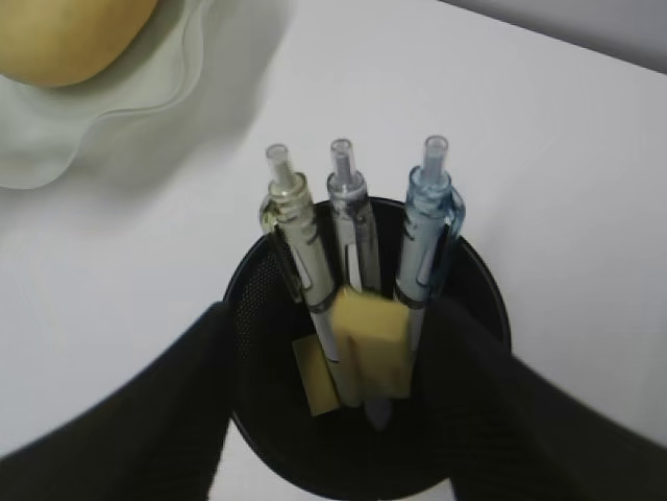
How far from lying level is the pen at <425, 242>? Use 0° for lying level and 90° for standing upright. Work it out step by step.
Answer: Ends: upper <439, 136>; lower <411, 349>
Axis, lower to upper (right, down, forward): (-0.05, -0.62, -0.78)
Up: (-0.14, -0.19, -0.97)
Result: 62°
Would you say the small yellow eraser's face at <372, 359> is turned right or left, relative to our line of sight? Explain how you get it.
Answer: Normal (right, down, forward): (-0.21, 0.79, -0.58)
Result: Left
